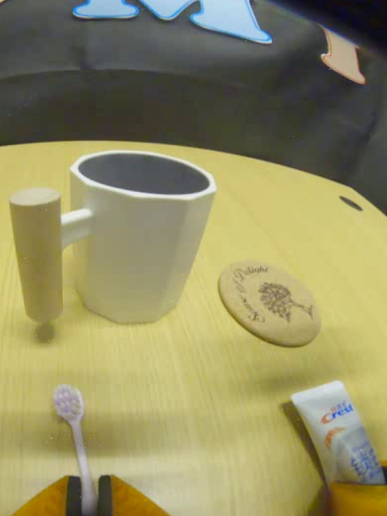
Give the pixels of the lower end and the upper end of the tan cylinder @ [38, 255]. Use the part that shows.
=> [44, 321] and [34, 188]
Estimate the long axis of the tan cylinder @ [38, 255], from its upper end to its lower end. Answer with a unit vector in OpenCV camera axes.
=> x=-0.27, y=0.81, z=0.52
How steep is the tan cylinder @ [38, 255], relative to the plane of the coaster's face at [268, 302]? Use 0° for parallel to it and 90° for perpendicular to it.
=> 82 deg
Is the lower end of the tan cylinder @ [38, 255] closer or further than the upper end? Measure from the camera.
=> Further
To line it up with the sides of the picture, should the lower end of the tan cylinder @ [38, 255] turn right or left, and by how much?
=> Turn it left by 5 deg
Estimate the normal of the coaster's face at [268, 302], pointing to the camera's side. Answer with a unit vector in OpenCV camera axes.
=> x=0.23, y=-0.74, z=-0.63
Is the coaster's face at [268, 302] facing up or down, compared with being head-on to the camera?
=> Up
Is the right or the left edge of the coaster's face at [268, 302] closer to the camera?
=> Left
